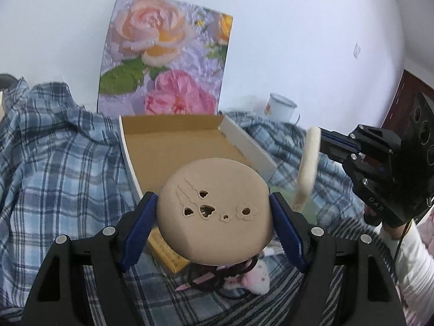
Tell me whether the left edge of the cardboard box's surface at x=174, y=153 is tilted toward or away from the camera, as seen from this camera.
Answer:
Toward the camera.
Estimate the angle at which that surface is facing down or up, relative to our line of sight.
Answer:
Up by 50°.
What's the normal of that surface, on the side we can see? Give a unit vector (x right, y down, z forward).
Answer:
(0.32, -0.73, -0.61)
